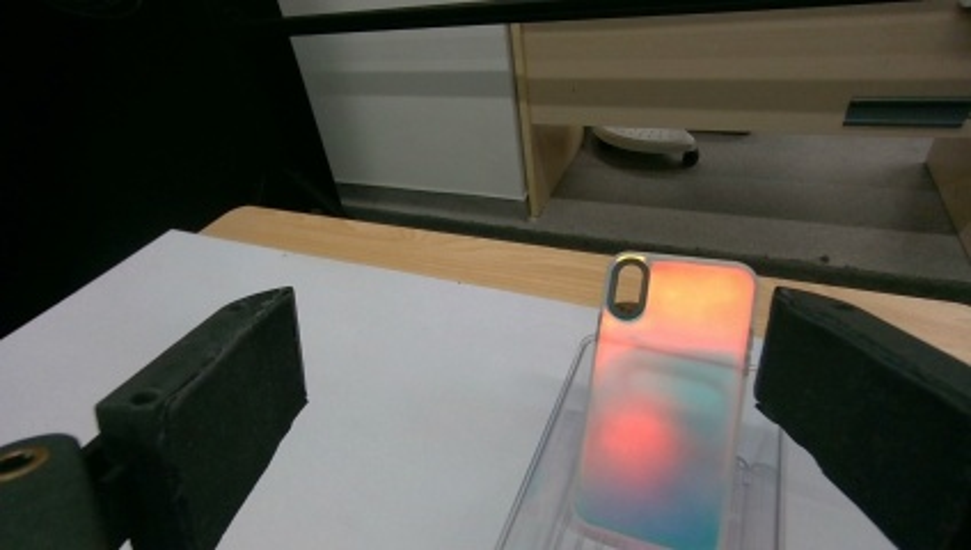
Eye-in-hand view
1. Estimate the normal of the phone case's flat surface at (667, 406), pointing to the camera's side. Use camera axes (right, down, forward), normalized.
[-0.37, -0.13, -0.92]
